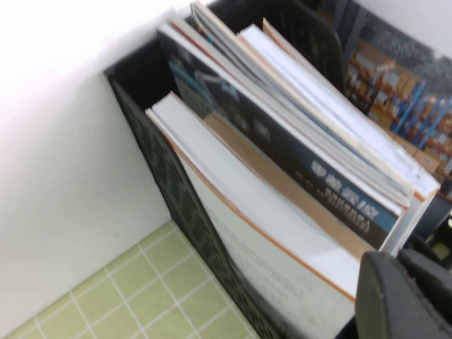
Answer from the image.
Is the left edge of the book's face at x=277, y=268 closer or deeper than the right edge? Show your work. Normal (right, down, forward): x=-0.68, y=0.67, z=-0.31
Result: Deeper
